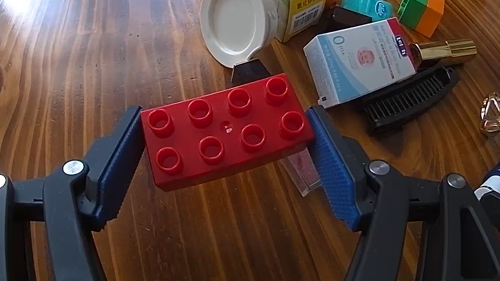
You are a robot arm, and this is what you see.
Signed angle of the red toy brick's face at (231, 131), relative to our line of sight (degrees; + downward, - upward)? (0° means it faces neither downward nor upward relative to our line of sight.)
-19

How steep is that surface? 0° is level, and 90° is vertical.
8°

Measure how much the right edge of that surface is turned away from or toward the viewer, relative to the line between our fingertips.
1° toward

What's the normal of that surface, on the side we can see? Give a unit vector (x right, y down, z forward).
(0.08, -0.29, -0.95)

